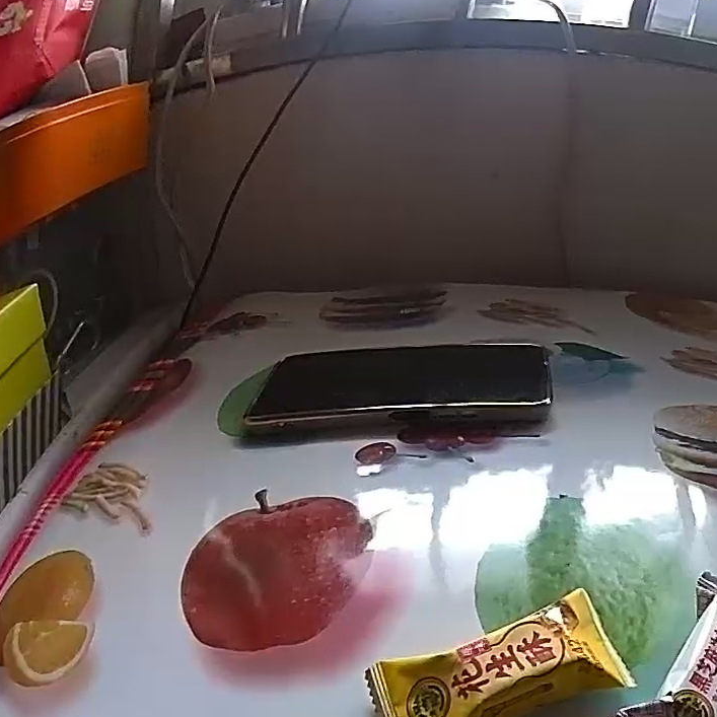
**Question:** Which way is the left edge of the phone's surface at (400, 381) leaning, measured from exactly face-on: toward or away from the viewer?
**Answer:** away

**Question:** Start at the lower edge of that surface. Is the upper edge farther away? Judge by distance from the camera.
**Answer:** yes

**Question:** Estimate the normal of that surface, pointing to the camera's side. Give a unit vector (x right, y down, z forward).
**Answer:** x=-0.13, y=-0.89, z=-0.44

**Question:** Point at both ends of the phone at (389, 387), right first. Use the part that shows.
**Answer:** (553, 381) and (228, 405)

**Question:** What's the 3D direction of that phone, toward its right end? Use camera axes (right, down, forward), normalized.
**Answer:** x=0.98, y=-0.04, z=-0.20

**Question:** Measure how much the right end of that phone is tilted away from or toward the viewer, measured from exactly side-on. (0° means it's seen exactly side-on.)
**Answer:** toward by 9 deg

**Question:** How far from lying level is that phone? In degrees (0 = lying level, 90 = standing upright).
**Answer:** 1 deg

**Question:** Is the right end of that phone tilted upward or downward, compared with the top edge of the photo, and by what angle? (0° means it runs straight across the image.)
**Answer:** up by 4 deg

